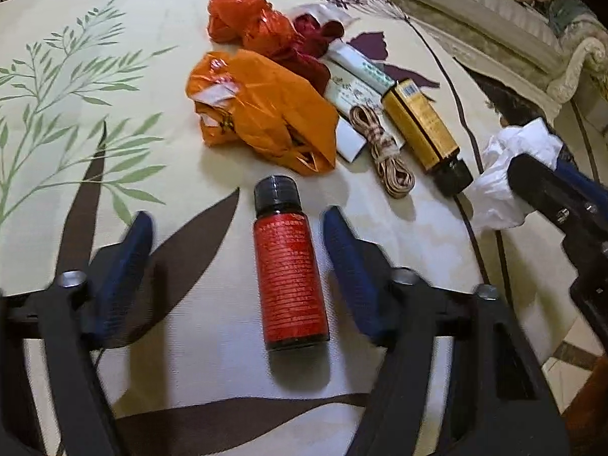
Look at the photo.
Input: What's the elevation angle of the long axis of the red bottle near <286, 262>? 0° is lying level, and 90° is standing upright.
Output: 2 degrees
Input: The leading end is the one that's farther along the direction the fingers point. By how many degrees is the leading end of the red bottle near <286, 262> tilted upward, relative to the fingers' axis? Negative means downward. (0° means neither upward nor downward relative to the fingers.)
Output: 32
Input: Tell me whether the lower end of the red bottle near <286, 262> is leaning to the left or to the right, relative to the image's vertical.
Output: right
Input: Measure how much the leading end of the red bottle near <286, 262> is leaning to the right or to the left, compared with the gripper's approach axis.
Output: 5 degrees left
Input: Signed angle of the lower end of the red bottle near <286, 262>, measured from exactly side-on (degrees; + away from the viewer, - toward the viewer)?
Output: -20
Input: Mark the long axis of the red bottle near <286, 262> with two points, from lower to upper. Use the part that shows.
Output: <298, 347> and <272, 175>
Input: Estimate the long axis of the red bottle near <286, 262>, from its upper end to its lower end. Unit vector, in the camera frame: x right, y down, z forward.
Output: [0.19, 0.89, -0.41]
